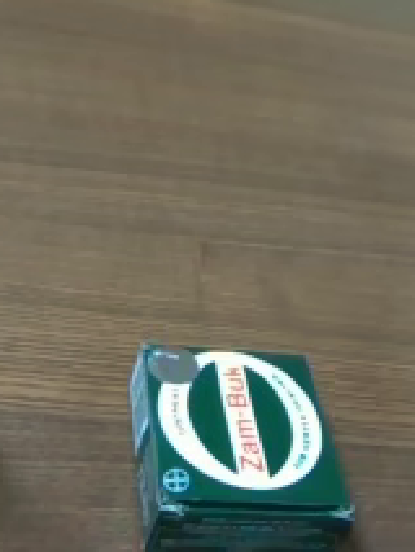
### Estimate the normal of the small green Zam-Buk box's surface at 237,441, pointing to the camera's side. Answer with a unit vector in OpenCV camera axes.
[0.23, -0.74, -0.62]

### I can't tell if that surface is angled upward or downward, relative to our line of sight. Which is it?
Up

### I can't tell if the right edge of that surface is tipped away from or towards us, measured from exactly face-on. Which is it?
Away

